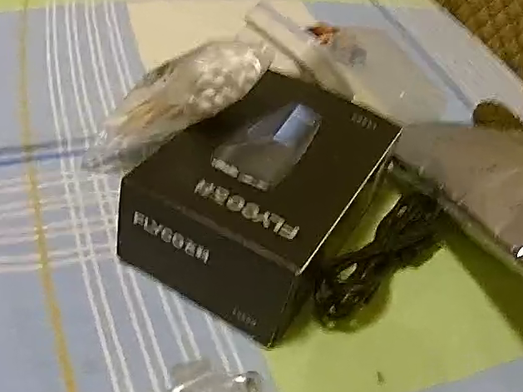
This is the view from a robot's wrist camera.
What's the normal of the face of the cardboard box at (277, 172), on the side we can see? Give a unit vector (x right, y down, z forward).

[0.20, -0.74, -0.65]

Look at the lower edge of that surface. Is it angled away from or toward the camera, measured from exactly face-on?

Toward the camera.

